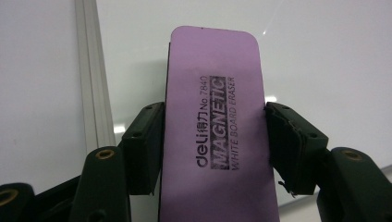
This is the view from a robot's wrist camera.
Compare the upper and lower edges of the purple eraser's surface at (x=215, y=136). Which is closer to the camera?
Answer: the lower edge
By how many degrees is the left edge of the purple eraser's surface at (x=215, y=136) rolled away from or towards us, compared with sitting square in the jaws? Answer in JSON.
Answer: {"direction": "towards", "degrees": 6}
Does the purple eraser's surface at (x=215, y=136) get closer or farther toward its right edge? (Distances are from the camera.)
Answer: farther
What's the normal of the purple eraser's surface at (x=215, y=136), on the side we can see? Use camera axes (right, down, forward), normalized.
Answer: (0.11, -0.35, -0.93)
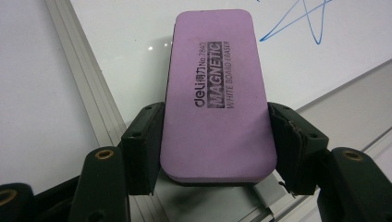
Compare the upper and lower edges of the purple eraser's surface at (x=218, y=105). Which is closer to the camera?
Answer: the lower edge
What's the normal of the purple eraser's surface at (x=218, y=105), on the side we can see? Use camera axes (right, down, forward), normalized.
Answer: (0.01, -0.46, -0.89)
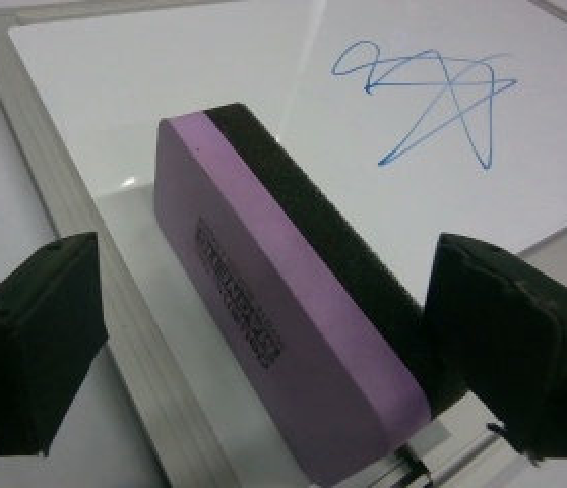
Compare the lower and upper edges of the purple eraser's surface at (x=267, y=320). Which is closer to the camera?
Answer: the upper edge
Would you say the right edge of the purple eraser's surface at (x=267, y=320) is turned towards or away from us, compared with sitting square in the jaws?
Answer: towards
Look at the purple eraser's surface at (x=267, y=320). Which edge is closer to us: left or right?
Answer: the right edge
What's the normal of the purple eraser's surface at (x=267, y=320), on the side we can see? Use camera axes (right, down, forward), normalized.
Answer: (-0.77, 0.30, -0.56)
